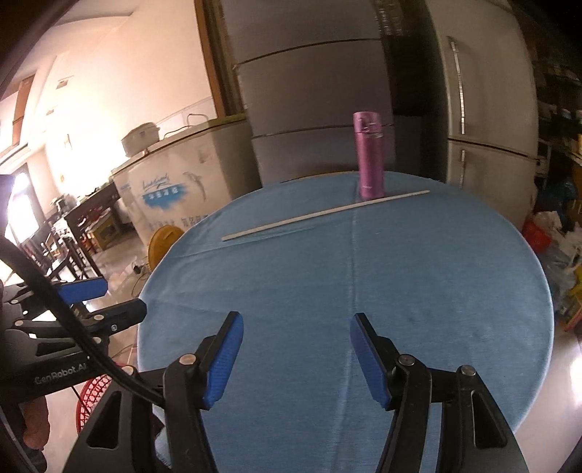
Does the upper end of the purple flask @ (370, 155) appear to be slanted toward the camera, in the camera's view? yes
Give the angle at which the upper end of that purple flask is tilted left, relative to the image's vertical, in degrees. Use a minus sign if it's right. 5
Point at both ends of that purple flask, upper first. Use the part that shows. (365, 111) and (372, 201)
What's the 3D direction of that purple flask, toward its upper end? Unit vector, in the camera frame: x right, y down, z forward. [-0.22, -0.79, -0.57]
